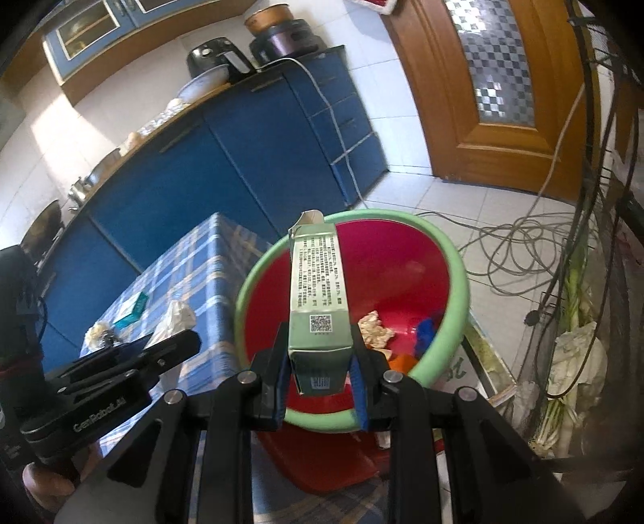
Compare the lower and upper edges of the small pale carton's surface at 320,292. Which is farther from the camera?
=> upper
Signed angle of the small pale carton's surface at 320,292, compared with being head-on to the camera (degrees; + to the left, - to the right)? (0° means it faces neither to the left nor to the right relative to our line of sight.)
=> 0
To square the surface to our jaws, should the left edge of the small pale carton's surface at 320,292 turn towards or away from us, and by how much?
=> turn it 1 deg towards us
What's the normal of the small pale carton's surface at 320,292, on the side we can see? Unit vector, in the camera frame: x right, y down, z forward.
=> x=0.00, y=-0.72, z=-0.69
